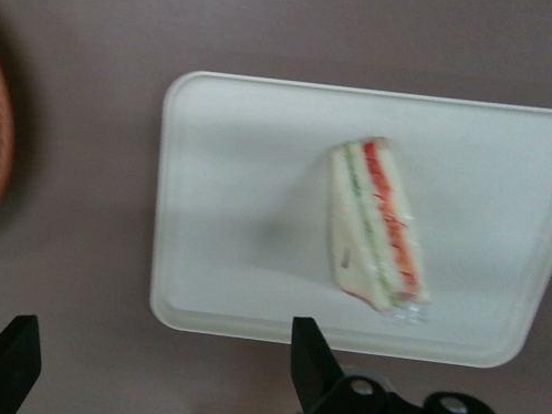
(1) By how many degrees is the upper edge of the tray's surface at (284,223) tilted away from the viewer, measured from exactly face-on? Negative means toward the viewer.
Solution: -22
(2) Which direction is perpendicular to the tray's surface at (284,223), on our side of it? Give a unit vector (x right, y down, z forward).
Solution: (0.09, 0.34, -0.94)
